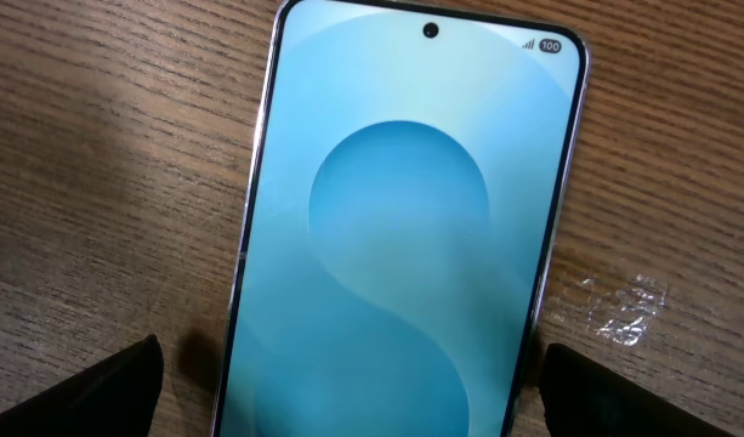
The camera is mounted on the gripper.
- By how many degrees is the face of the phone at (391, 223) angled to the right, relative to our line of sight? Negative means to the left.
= 0
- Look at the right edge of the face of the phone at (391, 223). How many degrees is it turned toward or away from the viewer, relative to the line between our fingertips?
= 5° toward.
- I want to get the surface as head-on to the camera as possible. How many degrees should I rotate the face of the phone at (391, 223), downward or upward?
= Turn it 4° up.
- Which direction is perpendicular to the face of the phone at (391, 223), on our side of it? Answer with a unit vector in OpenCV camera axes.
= [-0.05, 0.06, -1.00]
